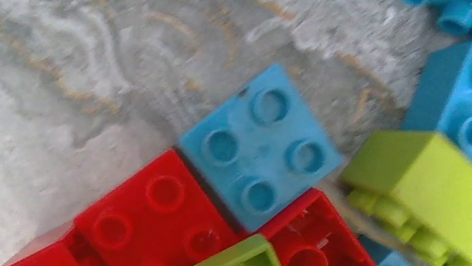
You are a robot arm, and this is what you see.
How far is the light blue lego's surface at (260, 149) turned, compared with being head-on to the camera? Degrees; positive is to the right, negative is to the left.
14
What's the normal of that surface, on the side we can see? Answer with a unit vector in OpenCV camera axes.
x=0.17, y=-0.03, z=-0.98
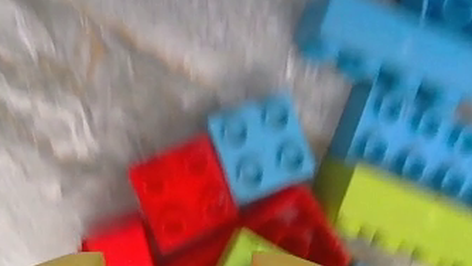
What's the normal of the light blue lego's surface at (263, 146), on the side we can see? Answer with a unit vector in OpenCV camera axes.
x=0.20, y=0.04, z=-0.98
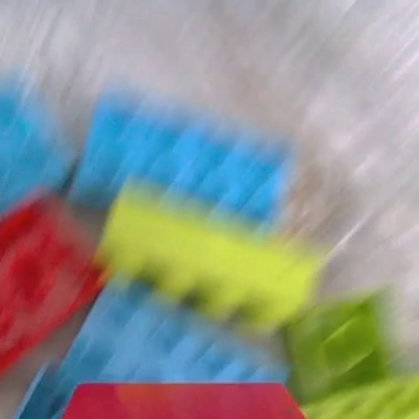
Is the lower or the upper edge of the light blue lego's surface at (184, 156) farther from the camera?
upper
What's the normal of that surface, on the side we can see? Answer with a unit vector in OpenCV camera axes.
x=0.29, y=-0.28, z=-0.91
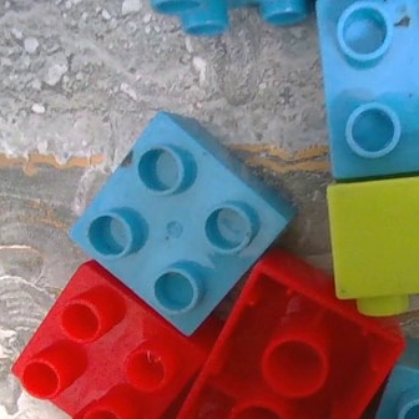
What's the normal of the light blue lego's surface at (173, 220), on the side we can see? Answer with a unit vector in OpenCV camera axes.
x=-0.27, y=0.09, z=-0.96
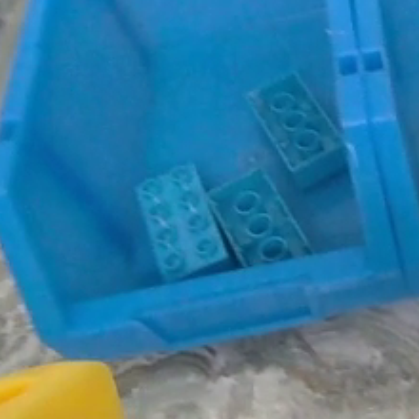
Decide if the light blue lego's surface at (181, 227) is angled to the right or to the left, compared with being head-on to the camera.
left
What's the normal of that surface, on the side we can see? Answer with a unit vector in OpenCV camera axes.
x=-0.33, y=-0.51, z=-0.80
